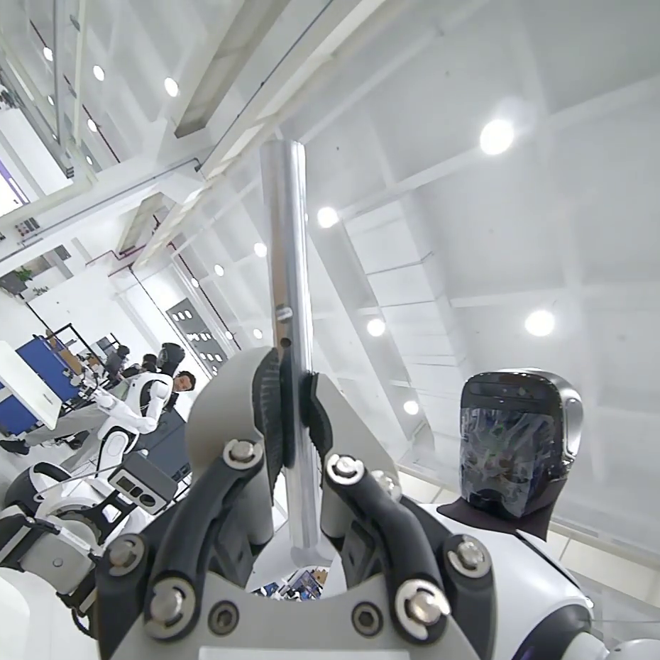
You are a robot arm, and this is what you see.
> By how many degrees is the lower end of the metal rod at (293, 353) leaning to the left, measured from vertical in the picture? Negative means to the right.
-3
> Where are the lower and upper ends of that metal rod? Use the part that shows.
(304, 549) and (281, 140)
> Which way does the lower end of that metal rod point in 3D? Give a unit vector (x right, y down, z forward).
[0.04, 1.00, 0.05]
